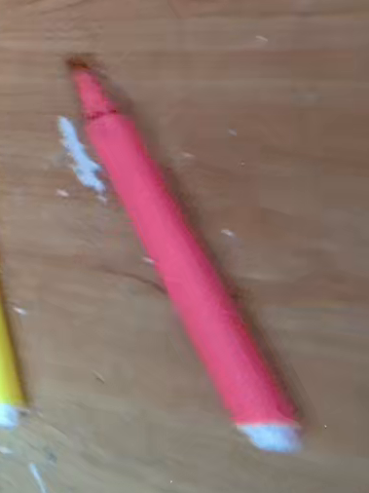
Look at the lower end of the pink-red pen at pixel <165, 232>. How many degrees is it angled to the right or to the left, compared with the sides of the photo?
28 degrees right
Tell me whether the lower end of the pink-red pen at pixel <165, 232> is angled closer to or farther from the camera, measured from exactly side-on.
closer
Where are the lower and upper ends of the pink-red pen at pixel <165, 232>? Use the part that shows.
<280, 451> and <77, 63>
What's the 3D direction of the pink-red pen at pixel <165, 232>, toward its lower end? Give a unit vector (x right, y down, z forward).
x=0.32, y=0.93, z=-0.15
